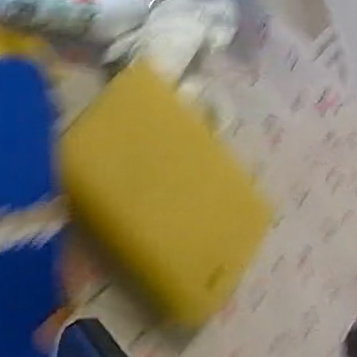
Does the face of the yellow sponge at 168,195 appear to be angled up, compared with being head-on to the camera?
Yes
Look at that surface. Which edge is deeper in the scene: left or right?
The right edge
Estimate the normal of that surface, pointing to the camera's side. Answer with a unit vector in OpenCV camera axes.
[0.55, -0.21, -0.81]
